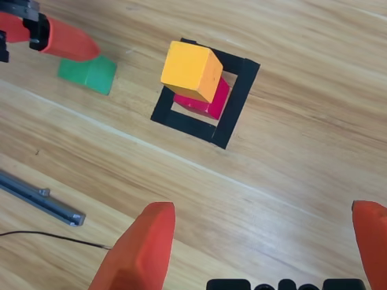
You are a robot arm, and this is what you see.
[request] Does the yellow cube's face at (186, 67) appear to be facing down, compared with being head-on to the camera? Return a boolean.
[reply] false
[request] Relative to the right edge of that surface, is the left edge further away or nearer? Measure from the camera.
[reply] further away
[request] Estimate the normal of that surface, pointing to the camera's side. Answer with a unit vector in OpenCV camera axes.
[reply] x=-0.36, y=-0.14, z=-0.92
